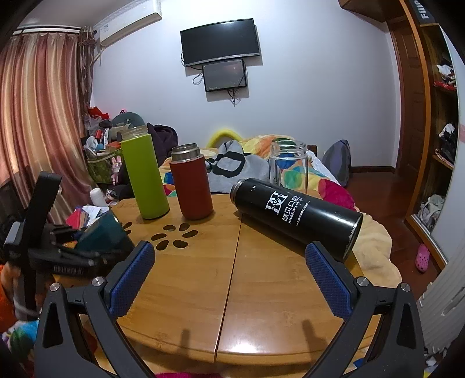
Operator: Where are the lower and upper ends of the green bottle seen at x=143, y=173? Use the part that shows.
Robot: x=157, y=219 and x=134, y=126
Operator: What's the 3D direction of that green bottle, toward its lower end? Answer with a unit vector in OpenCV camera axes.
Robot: [0.10, 0.92, 0.38]
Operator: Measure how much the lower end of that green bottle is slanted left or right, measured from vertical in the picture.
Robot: Right by 14 deg
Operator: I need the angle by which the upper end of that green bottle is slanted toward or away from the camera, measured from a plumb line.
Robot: Away from the camera by 2 deg
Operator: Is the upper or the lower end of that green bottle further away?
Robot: The lower end
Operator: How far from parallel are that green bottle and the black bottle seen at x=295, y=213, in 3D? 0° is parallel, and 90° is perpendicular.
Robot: 89 deg
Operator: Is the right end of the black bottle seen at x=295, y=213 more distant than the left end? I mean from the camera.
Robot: No
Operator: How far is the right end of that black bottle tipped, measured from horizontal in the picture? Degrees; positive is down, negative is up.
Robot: 21
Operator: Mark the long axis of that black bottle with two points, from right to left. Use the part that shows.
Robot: x=357, y=238 and x=231, y=189
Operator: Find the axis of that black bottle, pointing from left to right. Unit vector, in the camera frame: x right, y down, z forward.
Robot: [0.61, 0.23, -0.76]
